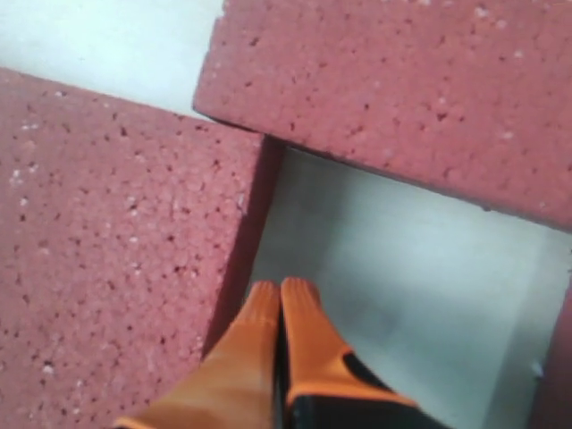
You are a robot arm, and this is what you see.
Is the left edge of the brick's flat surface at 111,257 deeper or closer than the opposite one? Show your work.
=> Normal (right, down, forward): x=-0.10, y=0.07, z=-0.99
Result: deeper
